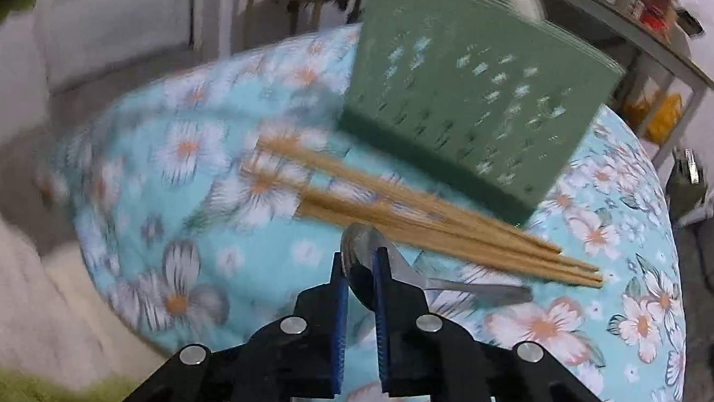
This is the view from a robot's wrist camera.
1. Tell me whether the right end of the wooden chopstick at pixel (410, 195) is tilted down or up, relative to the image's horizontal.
down
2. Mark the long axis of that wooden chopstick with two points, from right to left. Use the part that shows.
(560, 251) and (258, 141)
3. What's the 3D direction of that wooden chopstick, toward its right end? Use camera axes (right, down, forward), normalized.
(0.93, 0.35, -0.10)
